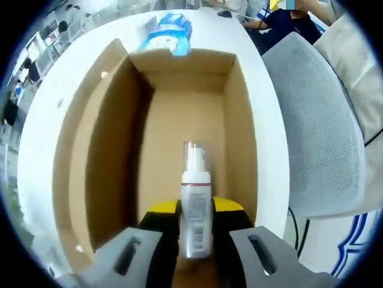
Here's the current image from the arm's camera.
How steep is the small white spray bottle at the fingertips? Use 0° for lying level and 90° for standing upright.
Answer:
9°
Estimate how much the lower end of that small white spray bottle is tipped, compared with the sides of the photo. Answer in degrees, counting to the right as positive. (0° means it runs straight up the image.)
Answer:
0
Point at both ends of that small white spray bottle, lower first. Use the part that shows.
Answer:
(195,259) and (195,141)
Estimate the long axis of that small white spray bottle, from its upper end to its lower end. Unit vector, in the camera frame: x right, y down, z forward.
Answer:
x=-0.01, y=0.91, z=-0.42
